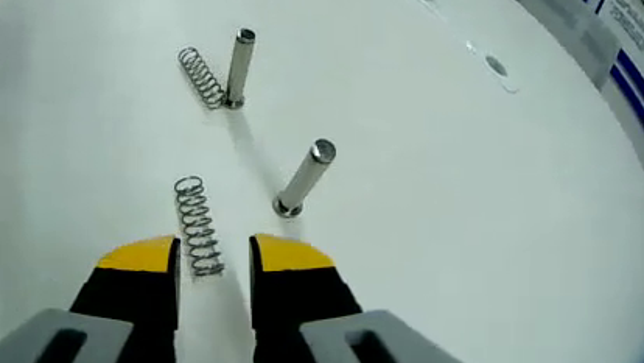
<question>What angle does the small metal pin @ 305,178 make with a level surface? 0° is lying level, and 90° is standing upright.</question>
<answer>90°</answer>
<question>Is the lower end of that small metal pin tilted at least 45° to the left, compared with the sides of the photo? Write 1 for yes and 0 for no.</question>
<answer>0</answer>
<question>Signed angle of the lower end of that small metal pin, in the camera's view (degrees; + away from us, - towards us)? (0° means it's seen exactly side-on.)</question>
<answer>56</answer>
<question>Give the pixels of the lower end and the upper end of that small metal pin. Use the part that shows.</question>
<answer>280,214 and 329,141</answer>
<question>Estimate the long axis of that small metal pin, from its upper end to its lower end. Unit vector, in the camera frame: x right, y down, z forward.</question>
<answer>[-0.36, 0.48, 0.80]</answer>
